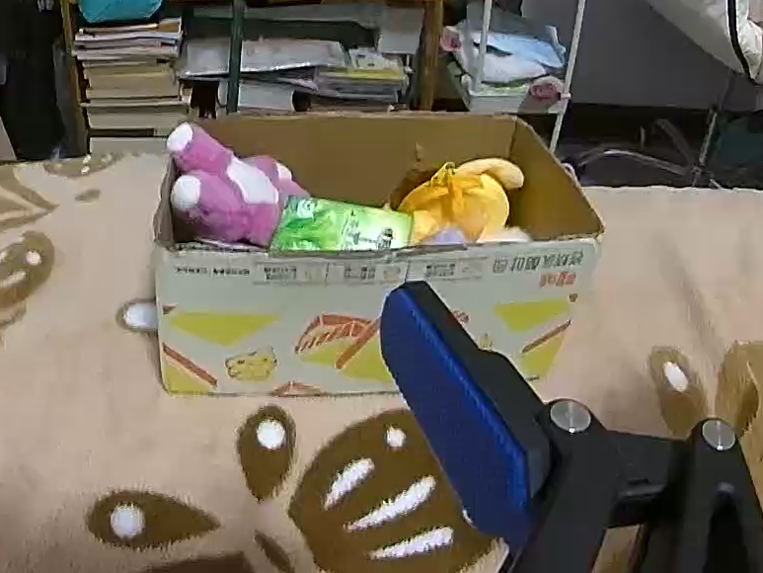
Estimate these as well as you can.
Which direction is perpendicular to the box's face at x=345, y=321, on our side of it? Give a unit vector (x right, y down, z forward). (0.16, 0.68, -0.72)
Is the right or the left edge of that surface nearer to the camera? The left edge.
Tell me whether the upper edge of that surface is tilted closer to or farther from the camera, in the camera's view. Closer to the camera.
